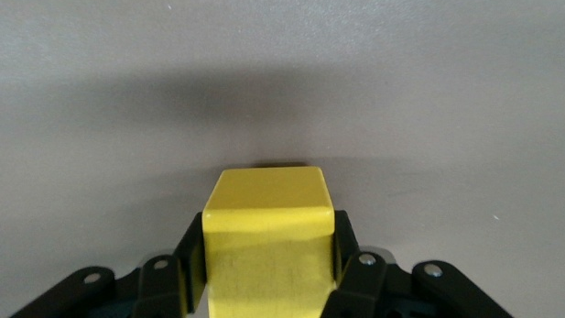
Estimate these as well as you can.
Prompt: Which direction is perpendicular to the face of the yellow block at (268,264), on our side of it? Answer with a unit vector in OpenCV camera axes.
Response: x=0.00, y=0.29, z=-0.96

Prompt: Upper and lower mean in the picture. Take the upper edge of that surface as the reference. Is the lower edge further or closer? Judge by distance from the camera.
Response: further

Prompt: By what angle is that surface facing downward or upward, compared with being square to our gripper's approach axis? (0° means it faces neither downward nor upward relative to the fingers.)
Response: down by 1°

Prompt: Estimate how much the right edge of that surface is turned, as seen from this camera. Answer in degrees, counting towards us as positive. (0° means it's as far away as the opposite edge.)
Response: 2

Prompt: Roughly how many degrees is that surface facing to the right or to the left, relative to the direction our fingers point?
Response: right by 2°

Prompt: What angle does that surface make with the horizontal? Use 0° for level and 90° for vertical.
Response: 1°

